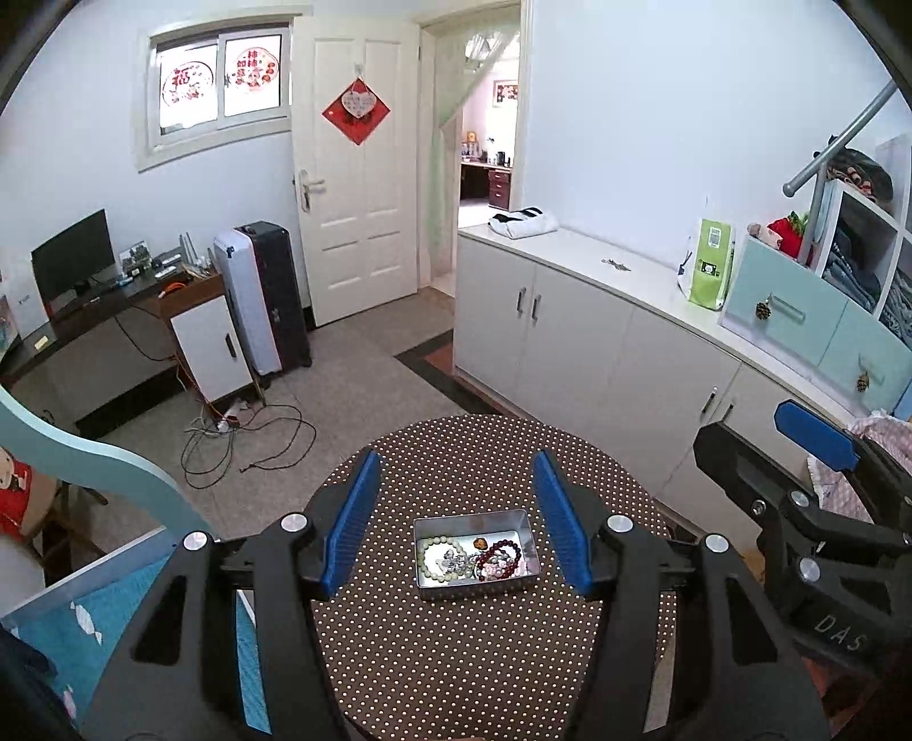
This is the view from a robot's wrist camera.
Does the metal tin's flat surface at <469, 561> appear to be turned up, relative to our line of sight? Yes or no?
yes
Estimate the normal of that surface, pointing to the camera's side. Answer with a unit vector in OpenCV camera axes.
x=0.04, y=-0.82, z=-0.57
